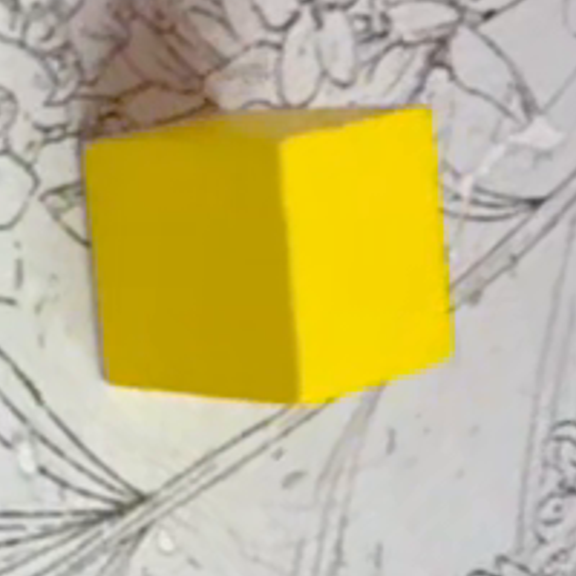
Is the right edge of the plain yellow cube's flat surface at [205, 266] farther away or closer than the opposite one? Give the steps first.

Normal (right, down, forward): (-0.55, 0.22, -0.80)
Result: Closer

